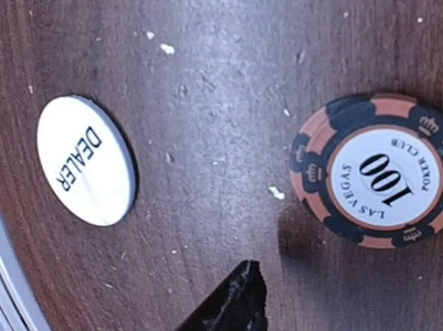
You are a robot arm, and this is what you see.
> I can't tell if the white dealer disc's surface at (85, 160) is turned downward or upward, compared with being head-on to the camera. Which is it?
Downward
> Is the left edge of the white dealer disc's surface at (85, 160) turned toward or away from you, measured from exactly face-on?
Away from me
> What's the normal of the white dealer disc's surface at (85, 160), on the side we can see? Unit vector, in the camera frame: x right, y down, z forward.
(-0.39, 0.38, -0.84)
